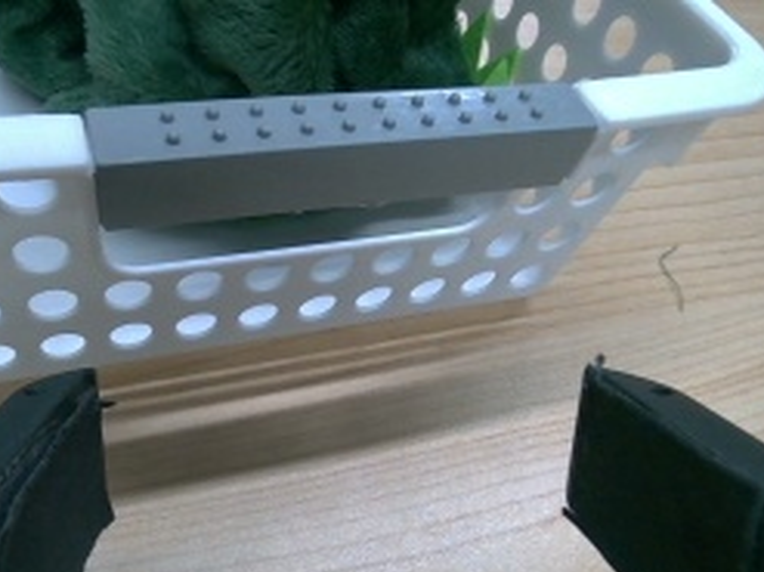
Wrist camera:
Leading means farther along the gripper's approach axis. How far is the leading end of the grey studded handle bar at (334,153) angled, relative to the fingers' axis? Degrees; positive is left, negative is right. -72
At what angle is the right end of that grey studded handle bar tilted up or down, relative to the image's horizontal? 5 degrees up
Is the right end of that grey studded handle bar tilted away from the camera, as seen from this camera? Yes
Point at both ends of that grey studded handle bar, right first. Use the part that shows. (594,130) and (93,175)
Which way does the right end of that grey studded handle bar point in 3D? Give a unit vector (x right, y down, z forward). x=0.89, y=-0.13, z=0.43
